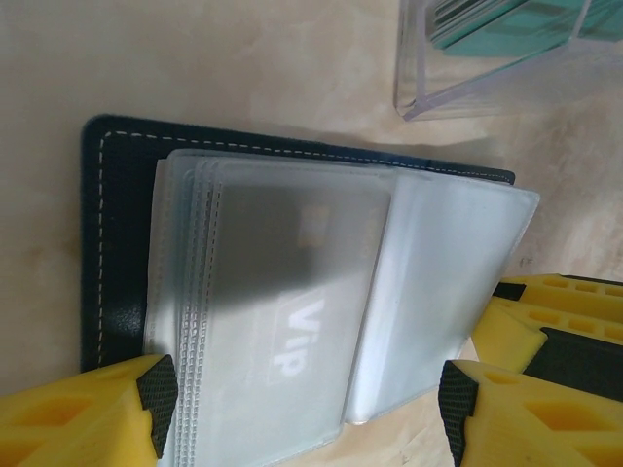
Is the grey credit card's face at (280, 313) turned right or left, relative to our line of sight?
right
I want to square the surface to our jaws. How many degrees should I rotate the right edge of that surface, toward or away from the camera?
turn it toward the camera by 31°
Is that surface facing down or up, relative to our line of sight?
down
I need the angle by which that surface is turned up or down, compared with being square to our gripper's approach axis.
up by 5°
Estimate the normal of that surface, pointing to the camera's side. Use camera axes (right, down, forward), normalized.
x=0.53, y=0.30, z=-0.79
